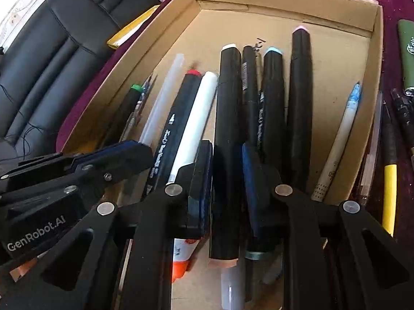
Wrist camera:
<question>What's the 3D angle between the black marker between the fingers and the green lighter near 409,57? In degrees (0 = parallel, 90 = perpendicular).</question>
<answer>27 degrees</answer>
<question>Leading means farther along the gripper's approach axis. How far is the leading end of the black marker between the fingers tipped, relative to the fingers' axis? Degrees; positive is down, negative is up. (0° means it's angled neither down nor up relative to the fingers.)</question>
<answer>-33</answer>
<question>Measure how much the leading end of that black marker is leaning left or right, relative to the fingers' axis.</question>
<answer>right by 2 degrees</answer>
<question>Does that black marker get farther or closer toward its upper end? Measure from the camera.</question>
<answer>farther</answer>
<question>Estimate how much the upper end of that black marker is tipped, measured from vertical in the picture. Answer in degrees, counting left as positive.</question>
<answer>-2</answer>
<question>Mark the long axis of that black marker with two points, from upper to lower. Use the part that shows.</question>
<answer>230,44 and 223,262</answer>
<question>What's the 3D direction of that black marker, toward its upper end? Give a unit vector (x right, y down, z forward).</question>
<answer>(0.08, -0.90, 0.42)</answer>
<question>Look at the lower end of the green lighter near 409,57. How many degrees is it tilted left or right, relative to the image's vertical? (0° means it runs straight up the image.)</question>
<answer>right by 6 degrees</answer>
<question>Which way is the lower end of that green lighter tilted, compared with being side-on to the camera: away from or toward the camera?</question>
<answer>toward the camera</answer>
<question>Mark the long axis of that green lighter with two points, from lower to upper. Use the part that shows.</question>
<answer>411,96 and 404,19</answer>
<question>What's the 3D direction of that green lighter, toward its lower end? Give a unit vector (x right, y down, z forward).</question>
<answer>(-0.43, 0.90, -0.10)</answer>
